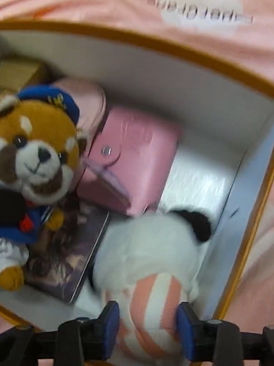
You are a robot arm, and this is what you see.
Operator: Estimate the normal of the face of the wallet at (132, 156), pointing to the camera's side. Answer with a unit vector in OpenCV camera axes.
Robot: x=0.04, y=-0.30, z=-0.95
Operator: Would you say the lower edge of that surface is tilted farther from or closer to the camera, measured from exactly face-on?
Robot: closer to the camera
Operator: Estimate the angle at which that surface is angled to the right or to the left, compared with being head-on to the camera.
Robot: to the right by 2 degrees
